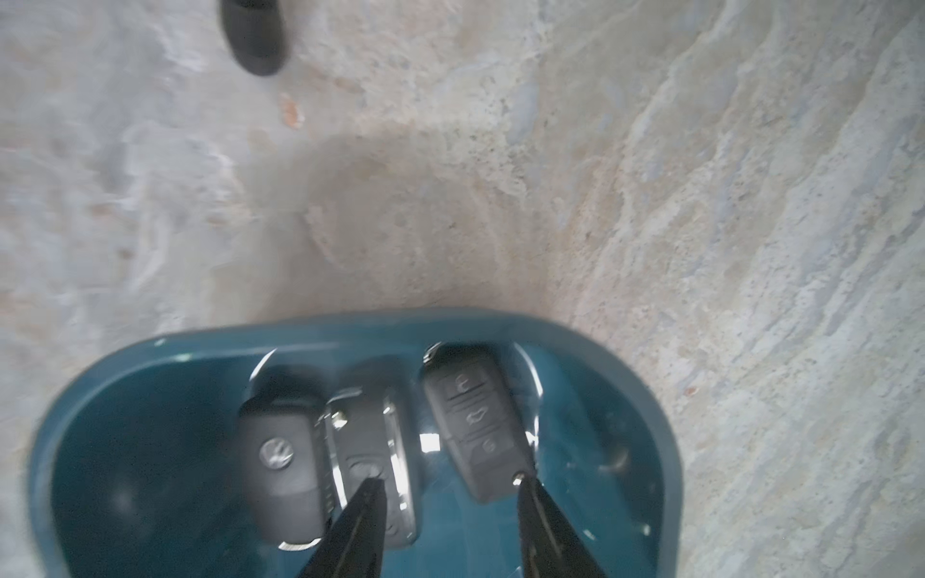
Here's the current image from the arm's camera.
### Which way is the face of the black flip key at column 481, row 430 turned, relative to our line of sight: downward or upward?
Downward

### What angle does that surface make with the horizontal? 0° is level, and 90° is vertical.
5°

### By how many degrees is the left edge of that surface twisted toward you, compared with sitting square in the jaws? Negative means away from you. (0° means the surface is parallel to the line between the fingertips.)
-1

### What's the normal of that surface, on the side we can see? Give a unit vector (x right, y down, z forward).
x=0.02, y=0.10, z=-0.99

